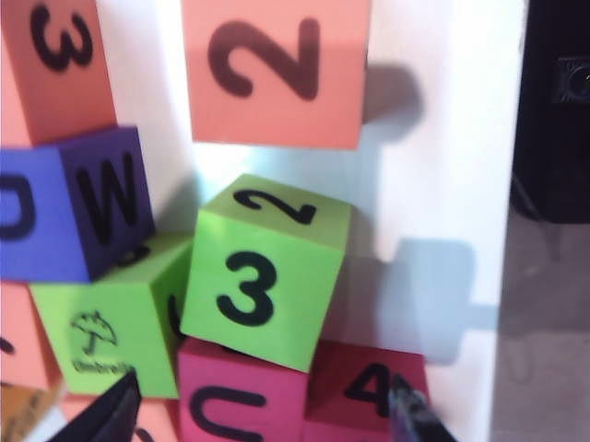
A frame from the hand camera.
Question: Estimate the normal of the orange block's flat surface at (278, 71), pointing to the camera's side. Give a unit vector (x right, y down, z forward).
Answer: [-0.17, 0.36, -0.92]

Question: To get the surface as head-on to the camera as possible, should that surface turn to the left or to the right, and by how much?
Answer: Turn it 12 deg right

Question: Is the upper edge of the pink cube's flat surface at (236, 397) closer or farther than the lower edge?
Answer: Closer

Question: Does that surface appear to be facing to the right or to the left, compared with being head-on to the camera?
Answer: Left

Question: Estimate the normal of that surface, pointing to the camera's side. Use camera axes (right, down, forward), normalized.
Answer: [-0.18, 0.35, -0.92]

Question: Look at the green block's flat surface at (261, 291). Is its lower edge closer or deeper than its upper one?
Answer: Deeper

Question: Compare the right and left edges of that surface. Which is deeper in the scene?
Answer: Left

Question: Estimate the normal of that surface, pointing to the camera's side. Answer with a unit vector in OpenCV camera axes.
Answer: [-0.17, 0.35, -0.92]

